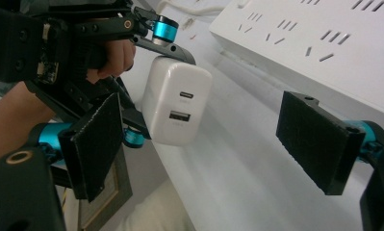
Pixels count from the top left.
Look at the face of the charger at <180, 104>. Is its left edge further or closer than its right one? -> Closer.
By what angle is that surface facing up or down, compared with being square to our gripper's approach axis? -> 0 deg.
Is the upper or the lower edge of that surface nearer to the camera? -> The upper edge.
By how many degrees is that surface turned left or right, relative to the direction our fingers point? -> Right by 12 deg.
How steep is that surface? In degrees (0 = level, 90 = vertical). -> 75 deg.
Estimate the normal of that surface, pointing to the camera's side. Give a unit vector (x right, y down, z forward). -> [0.25, 0.31, -0.92]
